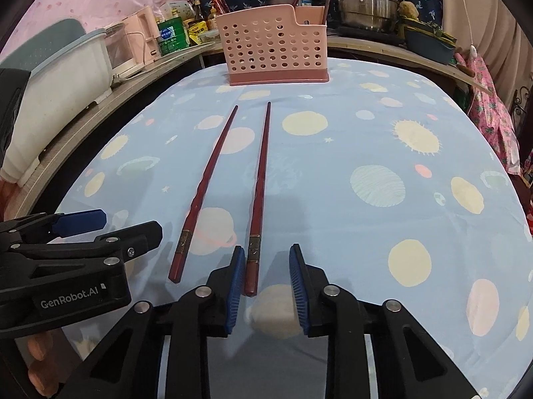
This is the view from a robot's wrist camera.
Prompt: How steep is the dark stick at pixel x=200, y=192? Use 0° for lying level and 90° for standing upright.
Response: 1°

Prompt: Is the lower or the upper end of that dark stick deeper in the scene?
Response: the upper end

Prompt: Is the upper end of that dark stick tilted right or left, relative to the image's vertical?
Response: right

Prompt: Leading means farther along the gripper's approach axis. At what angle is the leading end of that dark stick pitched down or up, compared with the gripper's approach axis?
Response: up by 37°

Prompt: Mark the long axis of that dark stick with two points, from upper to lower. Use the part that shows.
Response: x=236, y=105 and x=173, y=282

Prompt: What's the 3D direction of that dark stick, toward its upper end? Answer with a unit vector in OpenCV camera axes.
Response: [0.08, -0.78, 0.62]

